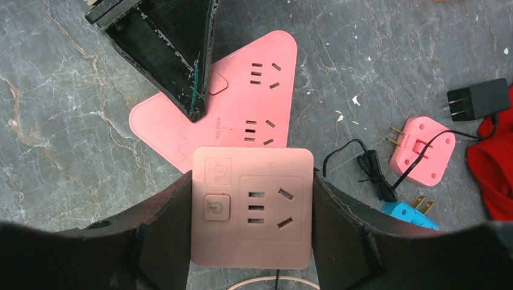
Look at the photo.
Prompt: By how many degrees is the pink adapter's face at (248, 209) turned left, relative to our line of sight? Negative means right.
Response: 2

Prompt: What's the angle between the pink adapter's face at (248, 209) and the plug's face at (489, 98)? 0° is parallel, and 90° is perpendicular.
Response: 13 degrees

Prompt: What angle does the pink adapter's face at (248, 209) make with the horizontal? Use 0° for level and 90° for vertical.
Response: 13 degrees

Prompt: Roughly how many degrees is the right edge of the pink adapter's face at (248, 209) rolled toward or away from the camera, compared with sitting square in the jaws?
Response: 0 degrees

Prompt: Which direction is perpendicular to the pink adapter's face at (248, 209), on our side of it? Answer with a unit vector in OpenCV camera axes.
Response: x=0.00, y=-0.09, z=-1.00

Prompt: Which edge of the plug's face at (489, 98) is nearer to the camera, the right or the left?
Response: the left edge

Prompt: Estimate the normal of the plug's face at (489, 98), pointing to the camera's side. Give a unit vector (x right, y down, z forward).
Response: x=0.20, y=0.02, z=-0.98

